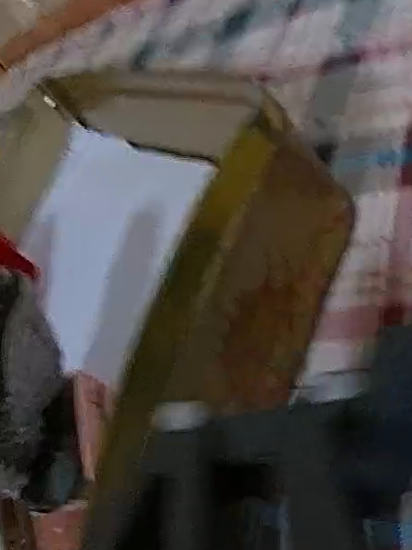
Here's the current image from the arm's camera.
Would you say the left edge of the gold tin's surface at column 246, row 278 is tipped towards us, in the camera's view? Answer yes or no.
yes
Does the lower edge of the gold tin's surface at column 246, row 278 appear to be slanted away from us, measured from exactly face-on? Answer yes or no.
yes
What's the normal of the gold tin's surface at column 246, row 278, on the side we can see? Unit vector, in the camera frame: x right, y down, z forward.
[0.61, 0.16, -0.78]
